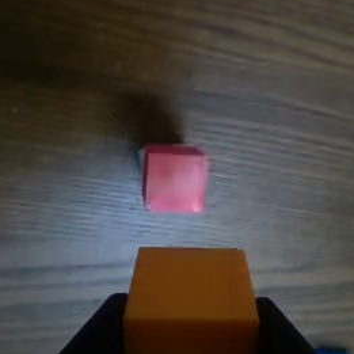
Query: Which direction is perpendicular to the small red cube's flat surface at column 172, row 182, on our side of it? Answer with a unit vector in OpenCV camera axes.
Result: (0.10, 0.30, -0.95)
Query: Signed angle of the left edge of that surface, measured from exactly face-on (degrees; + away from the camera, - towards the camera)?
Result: -6
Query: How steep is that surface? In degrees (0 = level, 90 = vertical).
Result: 6°
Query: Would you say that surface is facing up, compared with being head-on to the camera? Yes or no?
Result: no
